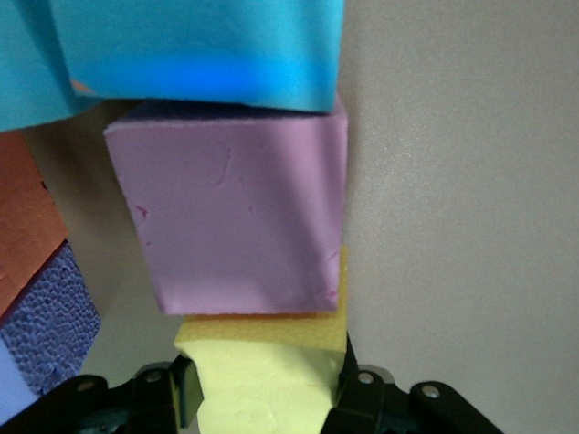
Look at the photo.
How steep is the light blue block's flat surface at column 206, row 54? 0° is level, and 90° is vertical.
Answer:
0 degrees
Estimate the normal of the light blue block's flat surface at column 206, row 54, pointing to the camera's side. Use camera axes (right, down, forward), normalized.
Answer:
x=-0.03, y=0.51, z=-0.86
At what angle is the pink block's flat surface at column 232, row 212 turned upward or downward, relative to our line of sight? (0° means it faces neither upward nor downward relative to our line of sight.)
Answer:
31 degrees down
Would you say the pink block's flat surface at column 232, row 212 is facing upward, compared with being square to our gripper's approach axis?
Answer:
no
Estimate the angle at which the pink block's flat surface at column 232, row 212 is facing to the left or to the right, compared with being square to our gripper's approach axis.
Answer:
0 degrees
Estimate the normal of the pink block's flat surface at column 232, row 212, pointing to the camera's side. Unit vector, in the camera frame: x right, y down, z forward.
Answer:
x=0.00, y=0.52, z=-0.85
